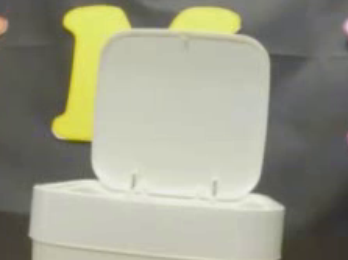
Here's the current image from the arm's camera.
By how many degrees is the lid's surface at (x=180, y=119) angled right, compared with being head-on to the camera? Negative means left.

-4

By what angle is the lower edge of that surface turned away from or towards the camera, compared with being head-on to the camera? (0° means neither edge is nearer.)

2° towards

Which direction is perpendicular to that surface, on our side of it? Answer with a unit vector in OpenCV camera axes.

[-0.09, 0.00, -1.00]

